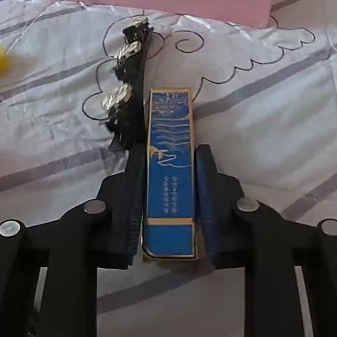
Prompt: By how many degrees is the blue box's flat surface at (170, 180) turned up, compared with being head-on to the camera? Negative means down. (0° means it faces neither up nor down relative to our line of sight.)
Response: 21

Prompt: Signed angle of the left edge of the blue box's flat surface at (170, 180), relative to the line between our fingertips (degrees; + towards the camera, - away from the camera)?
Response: 0

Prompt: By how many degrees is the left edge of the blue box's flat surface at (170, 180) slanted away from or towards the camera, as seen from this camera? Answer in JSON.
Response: {"direction": "towards", "degrees": 1}

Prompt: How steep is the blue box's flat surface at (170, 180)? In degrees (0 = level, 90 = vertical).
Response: 2 deg.

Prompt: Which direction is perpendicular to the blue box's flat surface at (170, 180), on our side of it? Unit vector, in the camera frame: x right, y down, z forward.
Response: x=0.01, y=-0.40, z=-0.92

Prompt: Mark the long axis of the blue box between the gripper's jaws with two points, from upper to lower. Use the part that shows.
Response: (170, 88) and (171, 259)

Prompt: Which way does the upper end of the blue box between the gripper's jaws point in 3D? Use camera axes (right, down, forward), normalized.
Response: x=0.00, y=-0.92, z=0.40

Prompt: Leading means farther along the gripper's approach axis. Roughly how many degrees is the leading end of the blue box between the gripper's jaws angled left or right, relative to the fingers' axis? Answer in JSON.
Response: {"direction": "none", "degrees": 0}

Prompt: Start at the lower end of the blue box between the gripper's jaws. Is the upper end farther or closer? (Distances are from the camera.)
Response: Farther.

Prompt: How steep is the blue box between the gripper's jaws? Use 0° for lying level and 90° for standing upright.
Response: 0 deg.

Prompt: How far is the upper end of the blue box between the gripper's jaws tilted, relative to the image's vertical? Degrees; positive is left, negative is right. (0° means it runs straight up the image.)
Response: 0

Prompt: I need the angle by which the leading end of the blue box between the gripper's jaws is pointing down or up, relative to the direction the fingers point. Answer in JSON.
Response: {"direction": "up", "degrees": 35}

